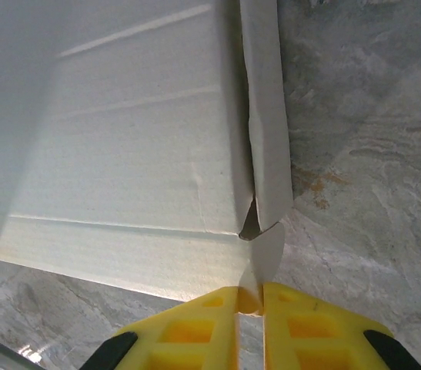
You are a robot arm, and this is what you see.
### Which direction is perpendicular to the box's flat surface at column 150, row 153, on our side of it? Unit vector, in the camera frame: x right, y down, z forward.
(-0.55, 0.11, -0.82)

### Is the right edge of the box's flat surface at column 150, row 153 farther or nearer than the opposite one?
Nearer

